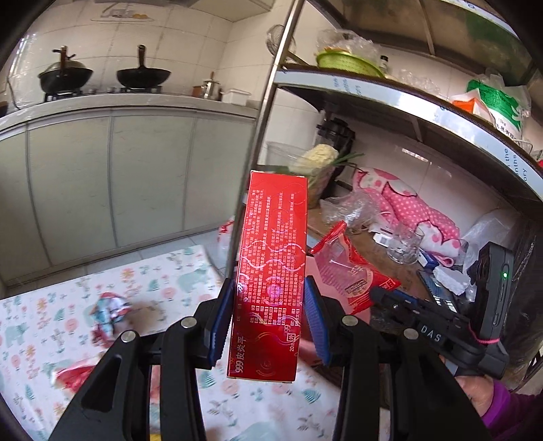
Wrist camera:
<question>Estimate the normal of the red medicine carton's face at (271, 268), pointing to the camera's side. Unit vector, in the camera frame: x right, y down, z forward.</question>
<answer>x=0.06, y=-0.36, z=-0.93</answer>
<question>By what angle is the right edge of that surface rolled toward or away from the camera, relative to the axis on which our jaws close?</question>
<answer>2° away</answer>
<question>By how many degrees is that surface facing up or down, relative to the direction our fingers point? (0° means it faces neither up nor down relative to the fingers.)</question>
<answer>34° up</answer>
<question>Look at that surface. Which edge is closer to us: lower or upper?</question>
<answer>lower</answer>
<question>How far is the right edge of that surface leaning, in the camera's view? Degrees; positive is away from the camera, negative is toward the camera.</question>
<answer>4</answer>
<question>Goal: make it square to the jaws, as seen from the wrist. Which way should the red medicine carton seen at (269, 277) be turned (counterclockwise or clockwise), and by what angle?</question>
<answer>turn it 4° counterclockwise</answer>
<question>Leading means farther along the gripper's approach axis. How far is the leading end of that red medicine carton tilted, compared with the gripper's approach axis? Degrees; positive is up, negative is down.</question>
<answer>56</answer>
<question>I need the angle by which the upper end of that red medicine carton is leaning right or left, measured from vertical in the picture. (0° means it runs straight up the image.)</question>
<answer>4° right</answer>
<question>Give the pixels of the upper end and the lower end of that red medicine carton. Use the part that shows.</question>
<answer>(276, 172) and (262, 380)</answer>
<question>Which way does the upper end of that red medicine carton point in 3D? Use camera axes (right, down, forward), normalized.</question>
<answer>x=0.06, y=-0.93, z=0.36</answer>
